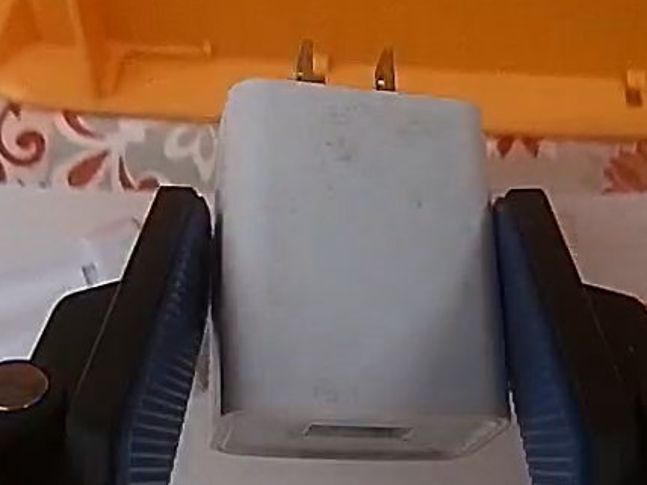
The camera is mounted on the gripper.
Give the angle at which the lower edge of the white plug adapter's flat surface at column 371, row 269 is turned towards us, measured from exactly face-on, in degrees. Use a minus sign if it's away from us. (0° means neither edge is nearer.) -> 4
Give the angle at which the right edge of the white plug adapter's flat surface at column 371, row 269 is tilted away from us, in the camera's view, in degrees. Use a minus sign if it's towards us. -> 8
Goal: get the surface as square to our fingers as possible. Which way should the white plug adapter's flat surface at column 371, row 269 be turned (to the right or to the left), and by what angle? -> Turn it 8 deg left
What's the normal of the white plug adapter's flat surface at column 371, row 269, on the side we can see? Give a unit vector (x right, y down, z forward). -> x=0.10, y=-0.10, z=-0.99
